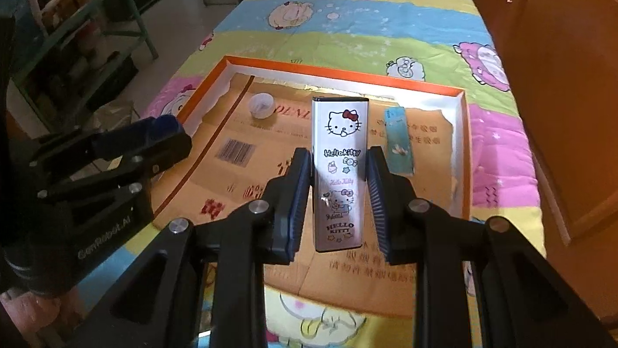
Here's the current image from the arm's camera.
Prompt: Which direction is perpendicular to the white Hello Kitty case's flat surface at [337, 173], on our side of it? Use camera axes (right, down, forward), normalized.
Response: [-0.02, 0.17, -0.99]

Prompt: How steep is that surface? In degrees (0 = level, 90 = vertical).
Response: 39°

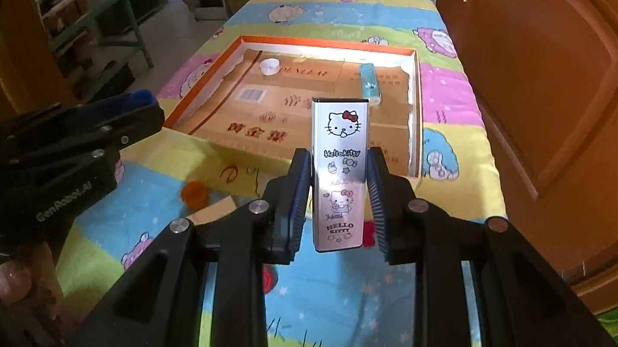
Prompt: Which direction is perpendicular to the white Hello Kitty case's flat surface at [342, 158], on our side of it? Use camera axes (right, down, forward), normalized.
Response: [0.07, 0.23, -0.97]

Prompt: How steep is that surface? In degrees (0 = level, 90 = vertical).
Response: 46°

